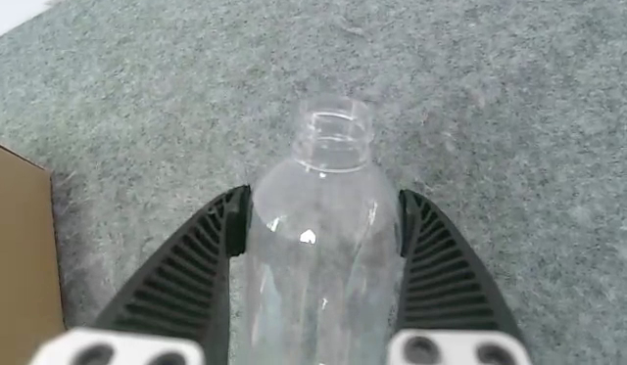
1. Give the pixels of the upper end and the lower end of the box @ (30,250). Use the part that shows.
(29,146) and (34,362)
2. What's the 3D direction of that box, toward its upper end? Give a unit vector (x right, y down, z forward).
x=-0.38, y=-0.76, z=0.52
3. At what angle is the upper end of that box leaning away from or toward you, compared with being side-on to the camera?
34 degrees away
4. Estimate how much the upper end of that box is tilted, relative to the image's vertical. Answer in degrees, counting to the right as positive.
-1
